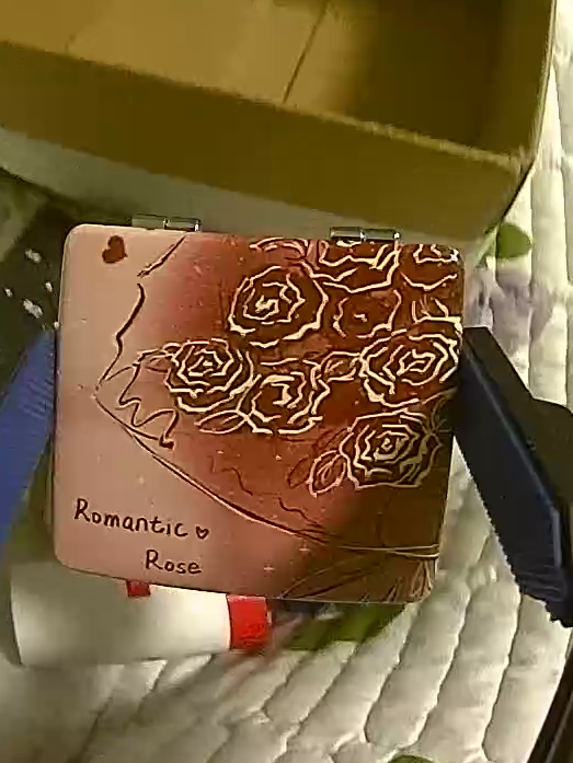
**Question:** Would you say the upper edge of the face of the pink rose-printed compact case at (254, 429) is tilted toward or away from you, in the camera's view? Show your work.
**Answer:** Normal (right, down, forward): (-0.04, 0.08, -1.00)
Result: Toward me

